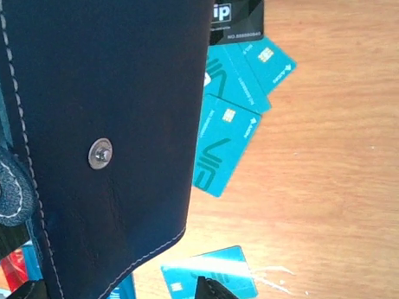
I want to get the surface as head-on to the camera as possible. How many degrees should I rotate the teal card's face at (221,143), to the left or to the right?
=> turn it right by 5 degrees
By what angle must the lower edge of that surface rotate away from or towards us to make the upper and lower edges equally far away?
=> turn it towards us by 3 degrees
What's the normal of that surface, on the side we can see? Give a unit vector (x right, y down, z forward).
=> (-0.14, 0.08, -0.99)
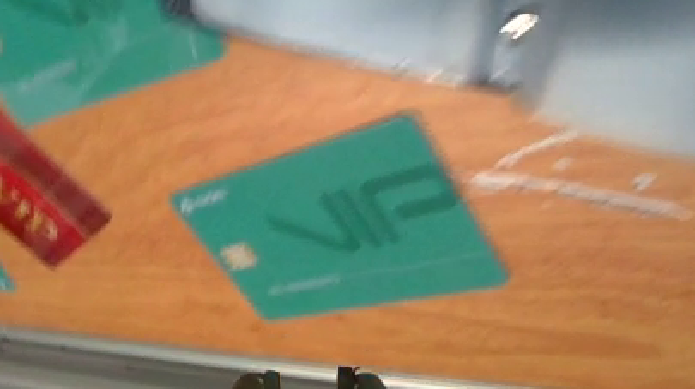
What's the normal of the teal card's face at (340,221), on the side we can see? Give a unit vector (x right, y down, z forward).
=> (-0.33, 0.61, -0.71)
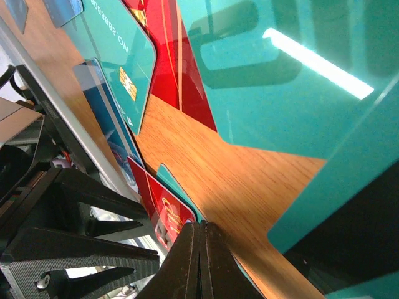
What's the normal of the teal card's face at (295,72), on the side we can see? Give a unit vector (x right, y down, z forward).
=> (-0.75, 0.49, -0.46)
